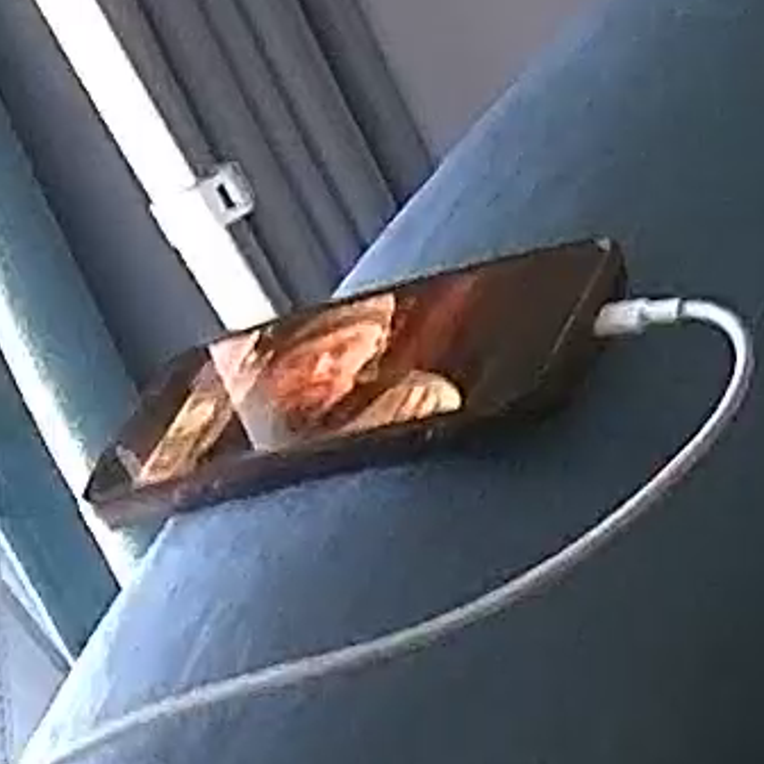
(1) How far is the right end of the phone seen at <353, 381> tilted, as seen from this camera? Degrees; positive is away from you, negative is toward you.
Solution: -27
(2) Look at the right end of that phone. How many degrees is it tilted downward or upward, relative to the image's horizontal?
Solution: Upward by 18°.
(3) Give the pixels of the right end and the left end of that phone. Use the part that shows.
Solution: <632, 298> and <81, 482>
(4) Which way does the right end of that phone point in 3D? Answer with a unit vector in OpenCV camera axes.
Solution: [0.87, -0.24, -0.43]
